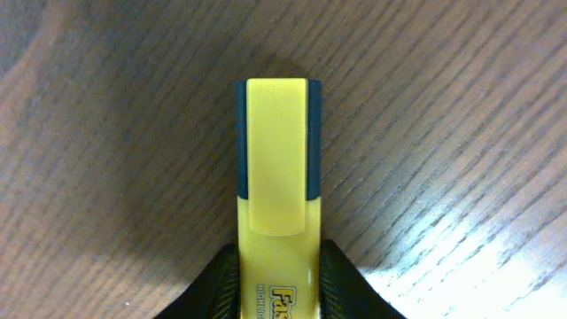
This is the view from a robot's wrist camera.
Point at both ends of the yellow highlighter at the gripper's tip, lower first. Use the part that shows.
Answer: [281, 318] and [280, 79]
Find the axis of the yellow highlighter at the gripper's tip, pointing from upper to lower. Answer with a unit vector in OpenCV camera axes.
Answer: (0.00, 0.98, 0.20)
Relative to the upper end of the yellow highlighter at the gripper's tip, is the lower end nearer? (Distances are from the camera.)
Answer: no
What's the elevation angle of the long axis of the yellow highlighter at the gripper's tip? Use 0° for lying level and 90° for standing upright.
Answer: 1°
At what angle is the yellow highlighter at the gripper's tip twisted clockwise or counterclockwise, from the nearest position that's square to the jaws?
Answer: 1° counterclockwise
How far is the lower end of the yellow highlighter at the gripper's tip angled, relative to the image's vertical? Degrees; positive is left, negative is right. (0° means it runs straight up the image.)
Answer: 0
